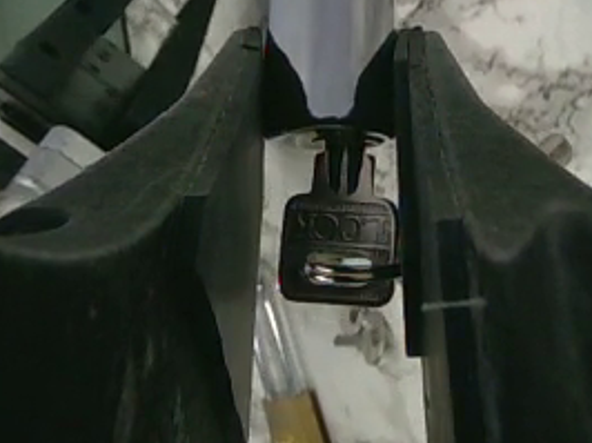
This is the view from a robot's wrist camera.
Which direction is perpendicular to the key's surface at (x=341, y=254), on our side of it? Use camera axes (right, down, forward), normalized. x=0.13, y=-0.25, z=-0.96
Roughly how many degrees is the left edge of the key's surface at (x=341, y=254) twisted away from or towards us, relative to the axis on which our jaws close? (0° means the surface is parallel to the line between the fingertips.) towards us by 13°
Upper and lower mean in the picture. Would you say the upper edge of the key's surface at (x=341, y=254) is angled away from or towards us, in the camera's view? away from us
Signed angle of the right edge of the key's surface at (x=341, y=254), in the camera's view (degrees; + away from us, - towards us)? 10
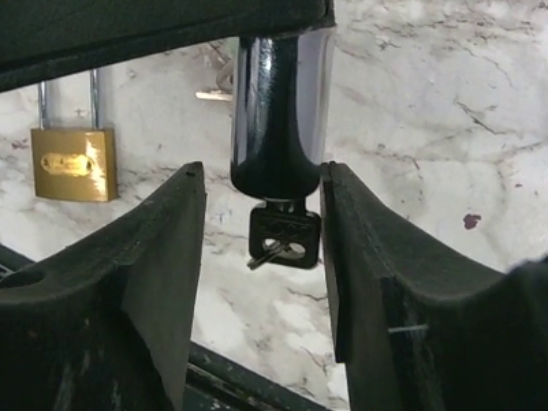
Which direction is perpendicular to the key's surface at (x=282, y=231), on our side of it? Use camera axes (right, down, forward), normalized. x=-0.15, y=0.50, z=-0.85
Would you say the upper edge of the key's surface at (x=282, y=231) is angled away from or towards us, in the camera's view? towards us
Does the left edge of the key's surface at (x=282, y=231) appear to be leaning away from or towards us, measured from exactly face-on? away from us
